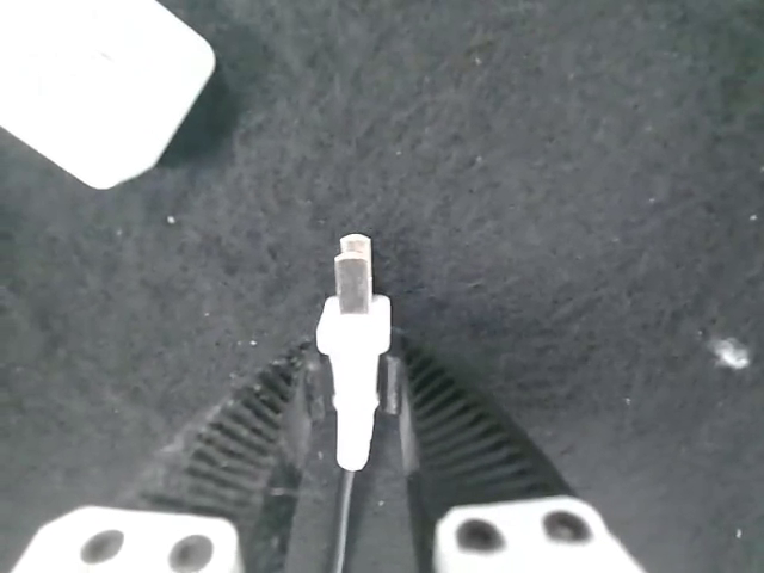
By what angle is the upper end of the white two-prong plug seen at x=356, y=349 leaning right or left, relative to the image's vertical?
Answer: right by 1 degree
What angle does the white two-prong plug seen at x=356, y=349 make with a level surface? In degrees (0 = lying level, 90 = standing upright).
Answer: 3 degrees
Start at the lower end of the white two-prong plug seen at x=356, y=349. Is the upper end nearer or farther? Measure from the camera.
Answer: nearer
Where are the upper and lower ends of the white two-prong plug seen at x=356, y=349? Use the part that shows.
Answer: x=358, y=234 and x=354, y=470
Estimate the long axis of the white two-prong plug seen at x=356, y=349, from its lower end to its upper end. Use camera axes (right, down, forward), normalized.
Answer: x=0.03, y=-0.89, z=-0.45
